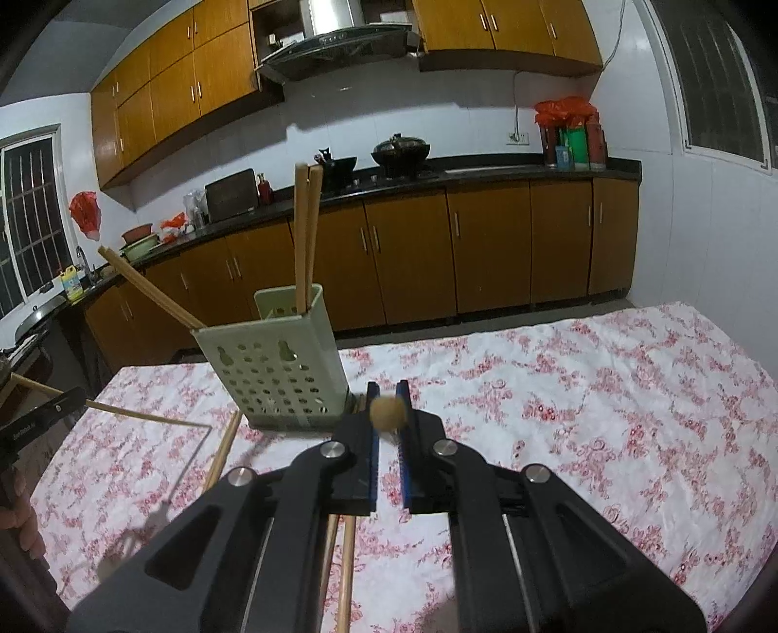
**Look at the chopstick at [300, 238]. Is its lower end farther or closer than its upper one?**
Farther.

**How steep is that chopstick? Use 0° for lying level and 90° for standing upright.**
62°.

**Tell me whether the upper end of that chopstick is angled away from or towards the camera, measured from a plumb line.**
Towards.

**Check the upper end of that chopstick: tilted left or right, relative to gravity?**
Right.

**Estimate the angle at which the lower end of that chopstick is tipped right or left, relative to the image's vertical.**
1° left.

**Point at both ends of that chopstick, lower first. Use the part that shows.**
[301, 314] and [303, 162]

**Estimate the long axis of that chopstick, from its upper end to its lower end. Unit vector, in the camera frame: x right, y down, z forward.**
(-0.19, 0.65, 0.74)

